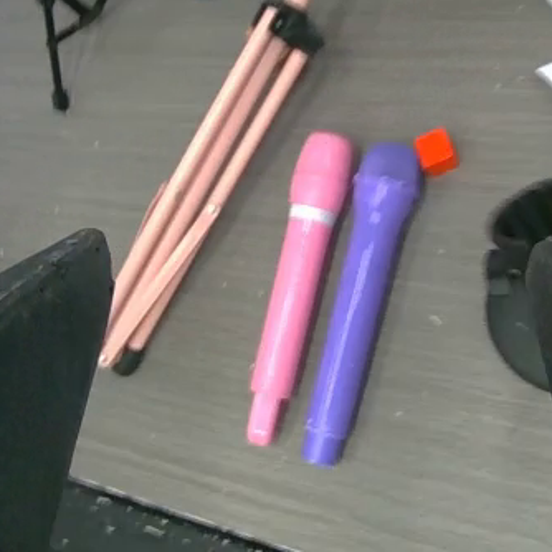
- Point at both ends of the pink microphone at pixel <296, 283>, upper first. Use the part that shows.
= <332, 133> and <258, 444>
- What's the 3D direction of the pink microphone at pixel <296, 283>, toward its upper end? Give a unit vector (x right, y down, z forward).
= [0.23, -0.97, 0.01]
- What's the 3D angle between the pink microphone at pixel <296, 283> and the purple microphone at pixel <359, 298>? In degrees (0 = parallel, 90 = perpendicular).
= 1°
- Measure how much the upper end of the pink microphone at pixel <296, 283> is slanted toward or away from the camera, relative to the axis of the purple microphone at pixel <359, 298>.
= 0°
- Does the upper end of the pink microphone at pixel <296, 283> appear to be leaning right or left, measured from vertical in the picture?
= Right
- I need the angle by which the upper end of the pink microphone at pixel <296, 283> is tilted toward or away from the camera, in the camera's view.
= 0°
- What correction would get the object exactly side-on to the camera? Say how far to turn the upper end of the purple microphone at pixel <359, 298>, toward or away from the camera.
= 0°
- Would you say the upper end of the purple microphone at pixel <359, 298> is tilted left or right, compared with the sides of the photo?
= Right
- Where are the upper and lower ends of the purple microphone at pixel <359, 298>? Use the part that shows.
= <396, 141> and <320, 466>
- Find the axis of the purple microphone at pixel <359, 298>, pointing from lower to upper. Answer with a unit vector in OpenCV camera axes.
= [0.25, -0.97, 0.01]
